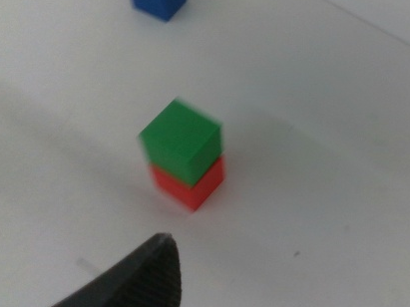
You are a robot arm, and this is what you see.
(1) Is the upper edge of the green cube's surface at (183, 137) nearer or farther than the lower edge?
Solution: Farther.
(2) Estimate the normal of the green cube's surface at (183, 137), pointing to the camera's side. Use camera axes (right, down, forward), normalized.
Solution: [-0.02, -0.41, -0.91]
